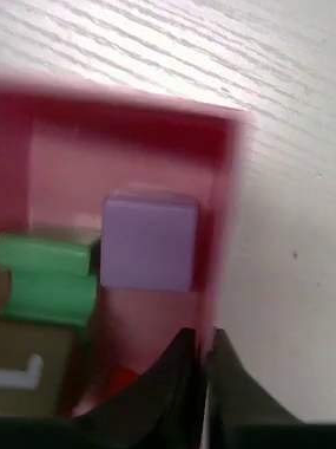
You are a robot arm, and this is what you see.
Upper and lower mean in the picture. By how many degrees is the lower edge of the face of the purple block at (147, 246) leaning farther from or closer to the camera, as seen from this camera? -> farther by 12 deg
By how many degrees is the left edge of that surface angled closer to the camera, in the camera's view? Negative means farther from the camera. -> -5
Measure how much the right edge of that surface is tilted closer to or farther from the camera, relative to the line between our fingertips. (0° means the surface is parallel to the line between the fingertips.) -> farther by 4 deg
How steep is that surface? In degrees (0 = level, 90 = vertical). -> 1 deg
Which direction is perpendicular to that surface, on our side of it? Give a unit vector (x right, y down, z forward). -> x=-0.05, y=0.16, z=-0.99
